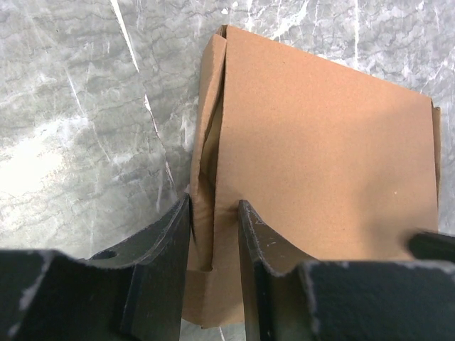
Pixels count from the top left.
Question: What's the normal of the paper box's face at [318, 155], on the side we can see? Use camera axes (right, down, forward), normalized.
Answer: x=0.41, y=-0.04, z=-0.91

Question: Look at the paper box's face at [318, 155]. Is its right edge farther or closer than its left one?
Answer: farther

